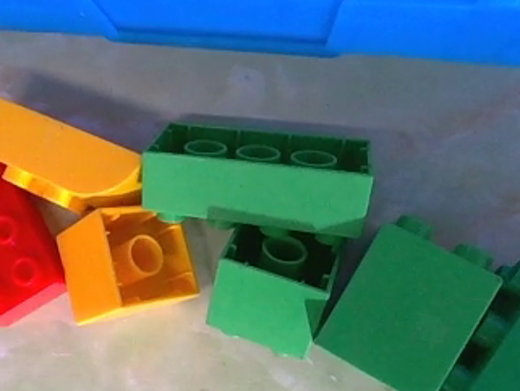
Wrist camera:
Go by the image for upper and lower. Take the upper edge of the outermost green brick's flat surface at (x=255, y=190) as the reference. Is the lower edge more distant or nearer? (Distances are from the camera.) more distant
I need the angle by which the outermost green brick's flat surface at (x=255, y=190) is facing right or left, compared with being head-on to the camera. 7 degrees left
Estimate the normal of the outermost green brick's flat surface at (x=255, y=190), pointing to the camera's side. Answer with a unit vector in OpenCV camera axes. [-0.11, 0.34, -0.93]
